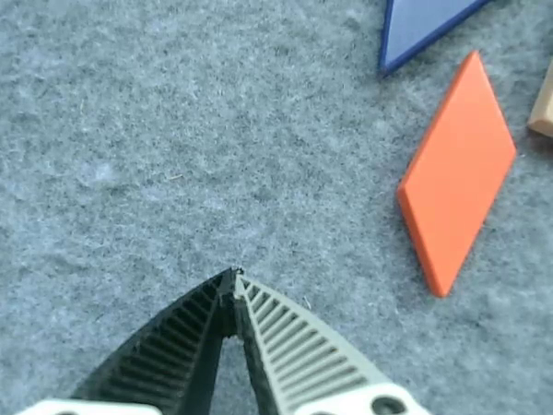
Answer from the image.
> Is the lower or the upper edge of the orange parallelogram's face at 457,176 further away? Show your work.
Normal (right, down, forward): x=-0.02, y=-0.10, z=-1.00
Result: Upper
